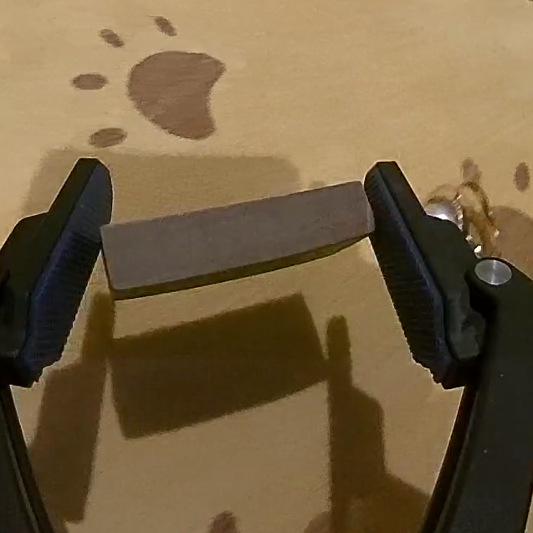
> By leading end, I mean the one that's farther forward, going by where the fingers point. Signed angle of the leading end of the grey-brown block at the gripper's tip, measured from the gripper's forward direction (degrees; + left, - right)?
-73
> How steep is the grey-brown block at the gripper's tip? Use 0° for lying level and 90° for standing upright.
1 deg
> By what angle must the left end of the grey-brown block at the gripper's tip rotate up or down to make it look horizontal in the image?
turn it 13 deg up
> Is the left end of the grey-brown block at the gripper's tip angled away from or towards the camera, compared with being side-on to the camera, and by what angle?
13 deg towards the camera
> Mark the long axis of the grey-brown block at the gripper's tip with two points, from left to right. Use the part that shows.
(104, 268) and (370, 206)
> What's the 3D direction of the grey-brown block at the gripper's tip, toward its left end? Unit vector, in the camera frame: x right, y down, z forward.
[-0.94, 0.25, -0.24]
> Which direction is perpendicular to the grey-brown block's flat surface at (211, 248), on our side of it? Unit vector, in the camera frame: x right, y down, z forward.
[0.21, -0.14, -0.97]
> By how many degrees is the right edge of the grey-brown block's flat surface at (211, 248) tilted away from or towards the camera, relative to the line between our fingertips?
8 deg away from the camera
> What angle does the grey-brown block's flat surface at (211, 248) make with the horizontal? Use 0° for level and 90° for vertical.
13 deg
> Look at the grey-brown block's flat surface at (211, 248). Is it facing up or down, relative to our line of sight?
up
